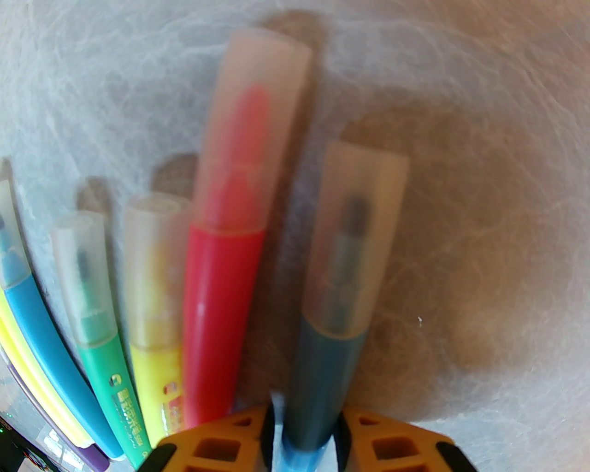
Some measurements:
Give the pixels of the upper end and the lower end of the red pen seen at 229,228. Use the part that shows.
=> 274,32 and 208,430
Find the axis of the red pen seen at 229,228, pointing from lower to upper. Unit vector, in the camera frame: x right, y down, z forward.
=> [0.21, -0.95, -0.23]
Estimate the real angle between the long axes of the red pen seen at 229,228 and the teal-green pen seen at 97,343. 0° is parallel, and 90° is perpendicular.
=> 7 degrees.
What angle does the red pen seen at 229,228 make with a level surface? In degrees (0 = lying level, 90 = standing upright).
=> 7 degrees.
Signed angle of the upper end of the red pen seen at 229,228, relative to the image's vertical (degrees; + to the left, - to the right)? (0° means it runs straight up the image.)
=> -9
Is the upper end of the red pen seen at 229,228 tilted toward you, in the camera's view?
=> Yes.
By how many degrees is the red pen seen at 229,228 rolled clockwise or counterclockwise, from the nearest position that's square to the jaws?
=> 13 degrees clockwise.
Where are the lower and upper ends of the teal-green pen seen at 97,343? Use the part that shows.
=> 147,465 and 73,212
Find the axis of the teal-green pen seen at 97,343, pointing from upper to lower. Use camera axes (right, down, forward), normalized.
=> [-0.11, 0.95, 0.31]
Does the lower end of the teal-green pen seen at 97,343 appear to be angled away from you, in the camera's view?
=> Yes.
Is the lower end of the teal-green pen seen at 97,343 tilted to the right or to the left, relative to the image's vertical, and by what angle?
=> 16 degrees to the right.
